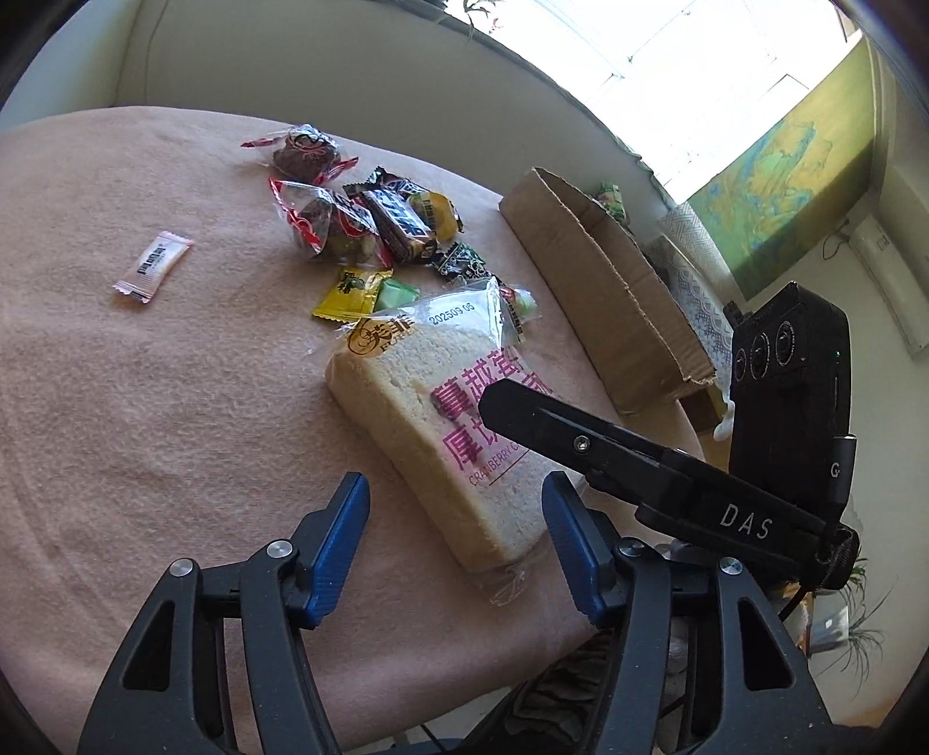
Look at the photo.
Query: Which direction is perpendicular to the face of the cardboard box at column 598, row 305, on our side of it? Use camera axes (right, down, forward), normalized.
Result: (-0.84, 0.14, -0.53)
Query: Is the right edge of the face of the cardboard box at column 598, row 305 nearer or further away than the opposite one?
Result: nearer
